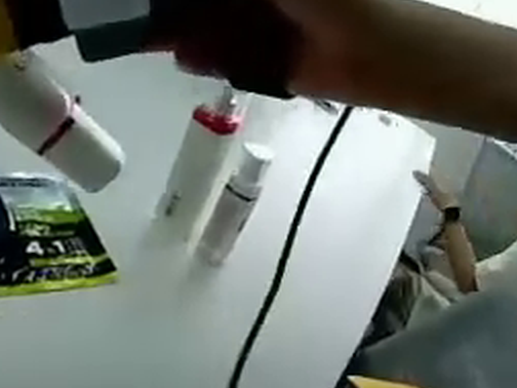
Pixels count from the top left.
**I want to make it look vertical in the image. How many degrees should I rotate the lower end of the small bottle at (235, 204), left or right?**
Turn it right by 27°.

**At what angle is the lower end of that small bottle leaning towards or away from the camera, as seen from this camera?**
Away from the camera by 26°.

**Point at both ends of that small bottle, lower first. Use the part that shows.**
(206, 261) and (263, 145)

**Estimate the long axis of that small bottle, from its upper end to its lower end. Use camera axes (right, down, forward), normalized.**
(-0.43, 0.82, 0.38)

